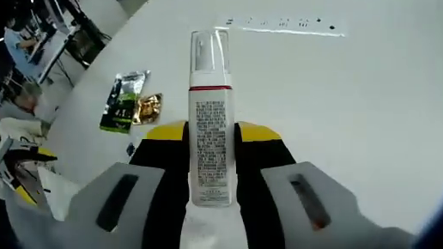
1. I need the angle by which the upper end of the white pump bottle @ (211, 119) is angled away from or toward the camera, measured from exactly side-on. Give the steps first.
Ends: upper (210, 29); lower (212, 207)
Axis, lower to upper (right, down, forward): [-0.02, -1.00, -0.09]
Result: toward the camera by 5 degrees
